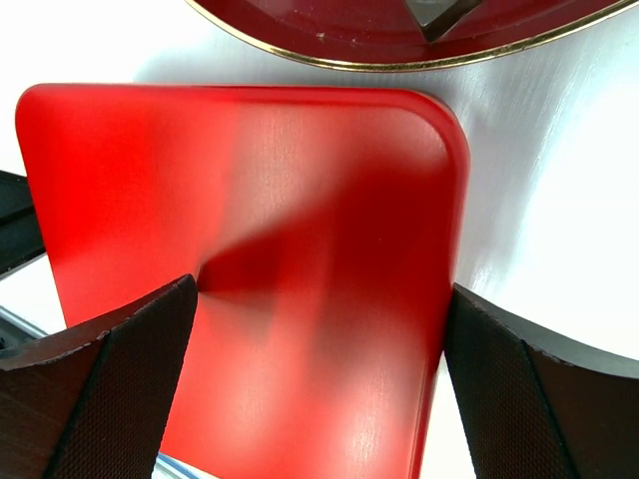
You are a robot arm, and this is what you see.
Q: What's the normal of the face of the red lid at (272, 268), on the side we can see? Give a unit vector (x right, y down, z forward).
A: [-0.36, 0.28, -0.89]
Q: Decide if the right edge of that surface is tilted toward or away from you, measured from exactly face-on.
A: toward
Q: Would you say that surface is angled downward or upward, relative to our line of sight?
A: down
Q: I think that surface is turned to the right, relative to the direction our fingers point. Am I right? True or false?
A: false
